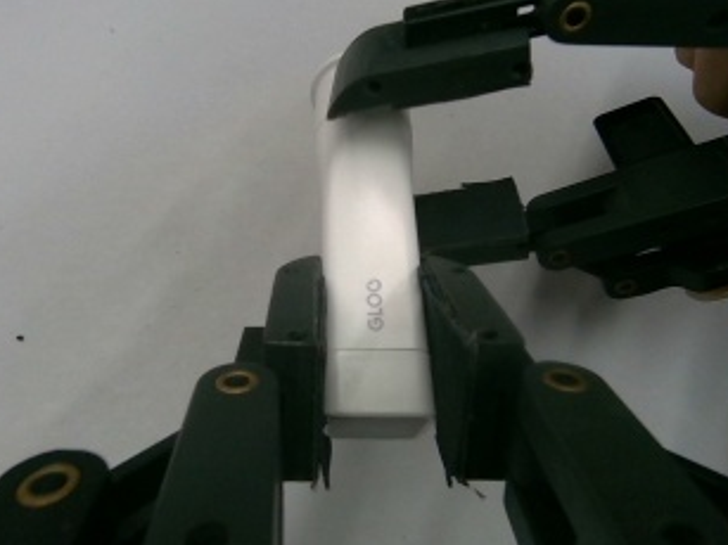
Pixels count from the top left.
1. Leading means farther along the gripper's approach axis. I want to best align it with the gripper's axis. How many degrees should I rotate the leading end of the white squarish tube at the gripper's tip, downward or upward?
turn it down by 51°
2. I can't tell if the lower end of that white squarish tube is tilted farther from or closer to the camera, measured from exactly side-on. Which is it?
closer
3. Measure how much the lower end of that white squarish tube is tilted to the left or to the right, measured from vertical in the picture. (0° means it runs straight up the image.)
right by 4°
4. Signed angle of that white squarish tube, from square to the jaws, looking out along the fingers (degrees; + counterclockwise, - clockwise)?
2
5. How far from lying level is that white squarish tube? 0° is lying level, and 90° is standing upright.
8°
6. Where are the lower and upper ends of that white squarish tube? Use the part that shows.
(385, 437) and (356, 57)
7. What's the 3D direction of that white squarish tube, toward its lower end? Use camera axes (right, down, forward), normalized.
(0.06, 0.93, -0.36)
